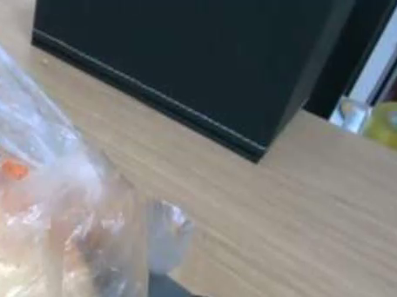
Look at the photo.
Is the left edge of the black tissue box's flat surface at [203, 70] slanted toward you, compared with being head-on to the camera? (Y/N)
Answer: N
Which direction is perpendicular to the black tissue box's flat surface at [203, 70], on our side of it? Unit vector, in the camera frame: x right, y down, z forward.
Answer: x=-0.32, y=0.21, z=-0.92
